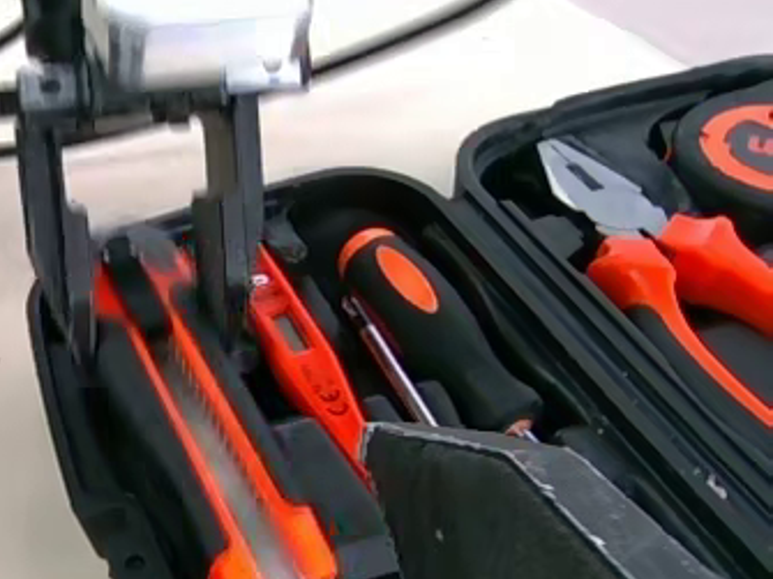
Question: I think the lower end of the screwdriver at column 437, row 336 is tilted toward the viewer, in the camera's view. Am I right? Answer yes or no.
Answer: yes

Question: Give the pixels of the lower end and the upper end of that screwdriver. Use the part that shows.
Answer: column 527, row 440 and column 352, row 237

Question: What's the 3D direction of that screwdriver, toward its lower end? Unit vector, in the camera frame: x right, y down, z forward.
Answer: x=0.53, y=0.65, z=-0.55

